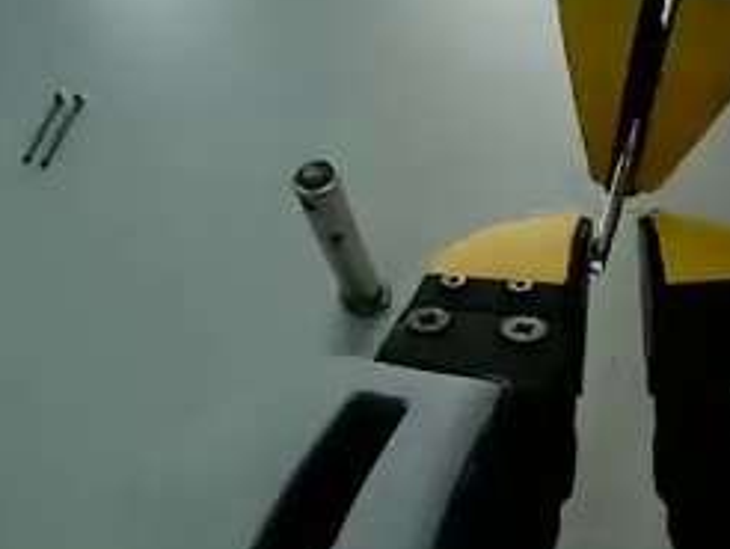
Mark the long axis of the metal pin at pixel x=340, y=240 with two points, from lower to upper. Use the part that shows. x=374, y=317 and x=309, y=161
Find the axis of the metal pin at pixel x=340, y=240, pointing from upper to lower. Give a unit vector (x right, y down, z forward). (0.21, 0.56, 0.80)
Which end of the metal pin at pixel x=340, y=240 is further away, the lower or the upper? Lower.
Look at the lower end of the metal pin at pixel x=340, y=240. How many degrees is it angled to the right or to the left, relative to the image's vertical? Right by 23°.
